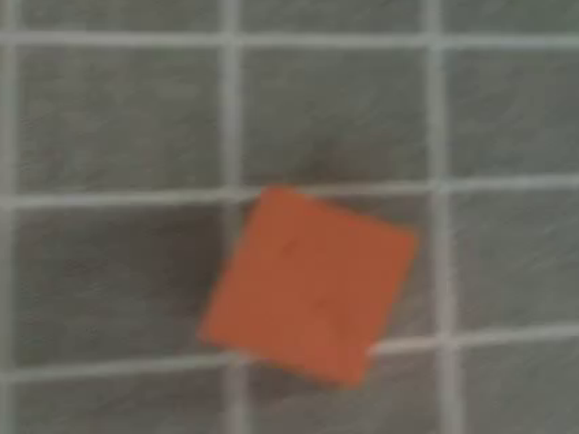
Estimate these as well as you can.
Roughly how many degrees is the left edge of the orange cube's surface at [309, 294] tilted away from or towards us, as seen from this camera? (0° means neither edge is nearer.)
1 deg towards.
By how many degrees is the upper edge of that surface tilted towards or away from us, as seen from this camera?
1 deg away.
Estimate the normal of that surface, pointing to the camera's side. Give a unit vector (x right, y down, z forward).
(-0.01, -0.08, -1.00)
